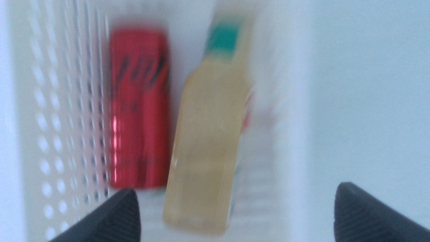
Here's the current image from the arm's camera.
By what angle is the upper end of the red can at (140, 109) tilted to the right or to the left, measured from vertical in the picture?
0 deg
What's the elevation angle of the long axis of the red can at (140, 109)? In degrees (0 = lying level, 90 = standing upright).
0 deg
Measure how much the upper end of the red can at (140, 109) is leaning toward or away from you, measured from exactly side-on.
3 deg away
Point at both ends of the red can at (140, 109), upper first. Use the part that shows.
(141, 27) and (139, 189)
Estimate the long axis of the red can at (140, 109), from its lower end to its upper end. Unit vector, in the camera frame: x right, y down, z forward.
(0.01, -1.00, 0.01)
